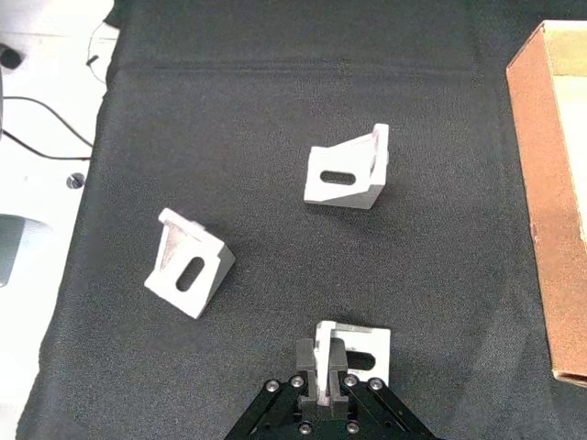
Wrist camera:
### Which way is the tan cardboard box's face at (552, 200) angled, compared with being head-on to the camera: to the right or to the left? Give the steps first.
Normal (right, down, forward): x=-1.00, y=-0.03, z=0.03
Result: To the left.

